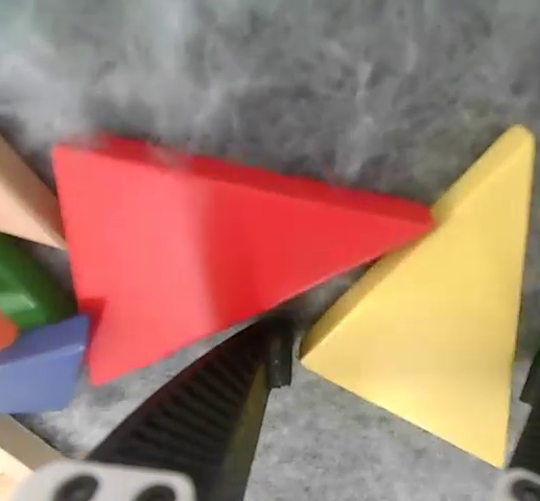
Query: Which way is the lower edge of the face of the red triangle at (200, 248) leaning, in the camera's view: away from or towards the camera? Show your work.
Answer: Normal (right, down, forward): [-0.12, 0.56, -0.82]
Result: Away
